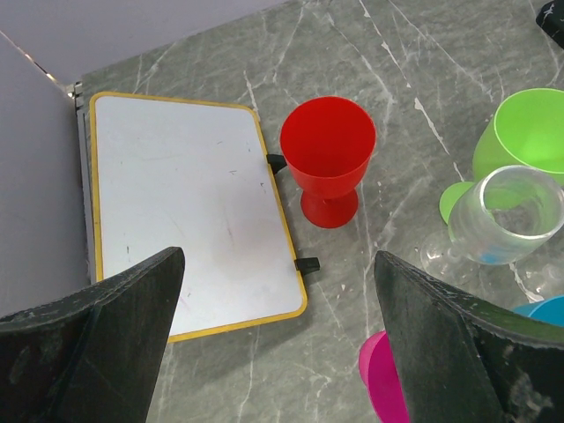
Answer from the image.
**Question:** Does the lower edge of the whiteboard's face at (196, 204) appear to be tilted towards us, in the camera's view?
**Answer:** yes

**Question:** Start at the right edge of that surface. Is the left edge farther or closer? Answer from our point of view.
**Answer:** closer

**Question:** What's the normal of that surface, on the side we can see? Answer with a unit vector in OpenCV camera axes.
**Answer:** (0.40, -0.46, -0.80)

